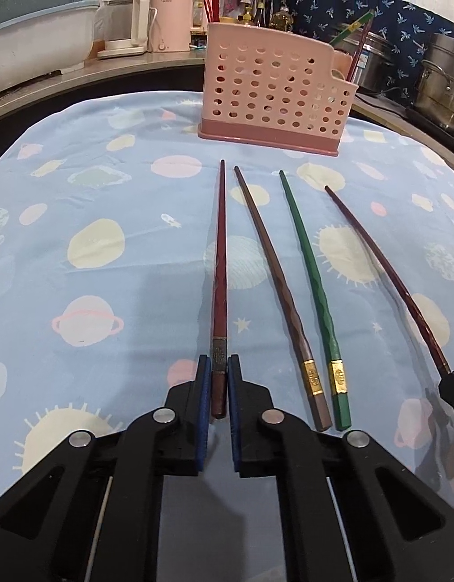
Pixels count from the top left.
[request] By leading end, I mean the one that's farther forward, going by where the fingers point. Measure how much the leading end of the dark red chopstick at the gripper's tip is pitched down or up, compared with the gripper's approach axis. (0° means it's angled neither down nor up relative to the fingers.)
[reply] 35 degrees up
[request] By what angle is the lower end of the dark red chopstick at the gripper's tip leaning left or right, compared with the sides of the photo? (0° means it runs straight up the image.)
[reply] 1 degree left
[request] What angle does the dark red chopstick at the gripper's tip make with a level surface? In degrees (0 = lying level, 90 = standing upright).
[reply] 6 degrees
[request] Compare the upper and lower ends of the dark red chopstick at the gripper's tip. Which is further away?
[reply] The upper end
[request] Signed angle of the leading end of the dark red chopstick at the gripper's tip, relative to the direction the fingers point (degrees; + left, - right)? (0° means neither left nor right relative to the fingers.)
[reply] -1
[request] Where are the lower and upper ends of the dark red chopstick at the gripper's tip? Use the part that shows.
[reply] <218, 418> and <222, 160>
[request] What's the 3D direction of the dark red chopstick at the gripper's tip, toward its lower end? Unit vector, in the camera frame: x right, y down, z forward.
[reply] (0.00, 0.76, -0.64)
